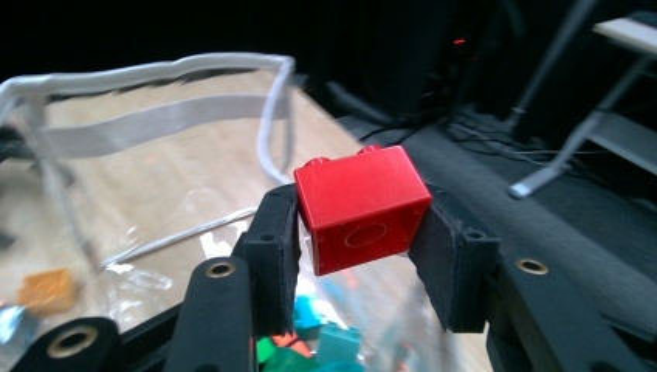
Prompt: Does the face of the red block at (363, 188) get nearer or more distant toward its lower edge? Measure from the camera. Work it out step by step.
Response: Normal (right, down, forward): [-0.02, -0.58, -0.81]
Result: Nearer

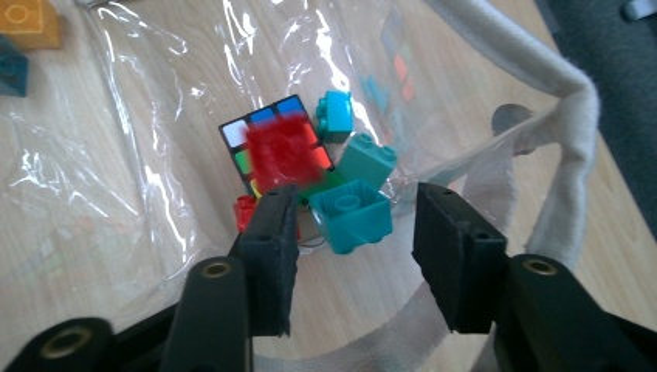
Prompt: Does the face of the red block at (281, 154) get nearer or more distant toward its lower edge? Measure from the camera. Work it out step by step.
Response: Normal (right, down, forward): [0.16, -0.19, -0.97]
Result: Nearer

